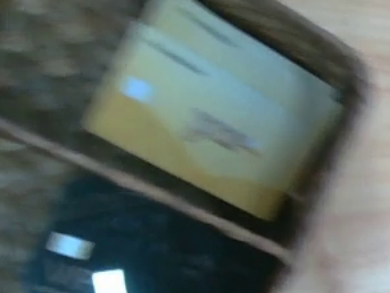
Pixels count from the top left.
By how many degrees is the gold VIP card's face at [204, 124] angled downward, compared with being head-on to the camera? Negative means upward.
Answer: -9
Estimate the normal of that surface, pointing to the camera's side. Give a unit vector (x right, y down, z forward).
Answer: (0.03, -0.12, -0.99)
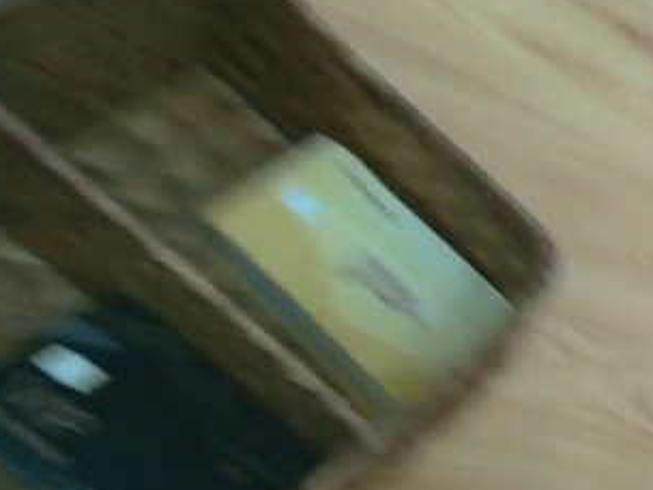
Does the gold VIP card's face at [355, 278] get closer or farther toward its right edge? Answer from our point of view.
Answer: Farther.
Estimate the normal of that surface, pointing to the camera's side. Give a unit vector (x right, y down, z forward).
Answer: (0.11, -0.49, -0.86)
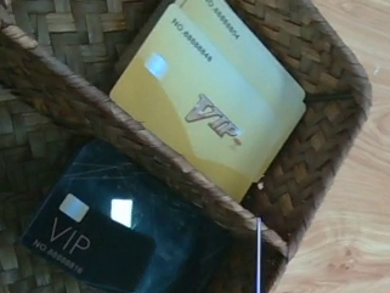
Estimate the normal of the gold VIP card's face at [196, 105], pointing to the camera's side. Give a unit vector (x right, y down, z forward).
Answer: (0.49, 0.00, -0.87)
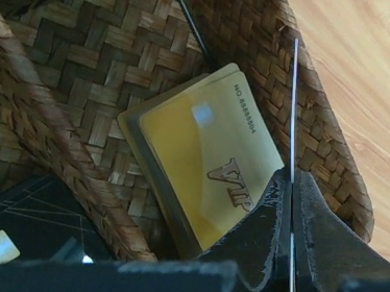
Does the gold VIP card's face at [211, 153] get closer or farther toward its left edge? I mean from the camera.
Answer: Closer.
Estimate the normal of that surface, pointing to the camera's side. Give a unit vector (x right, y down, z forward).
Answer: (0.46, 0.04, -0.89)
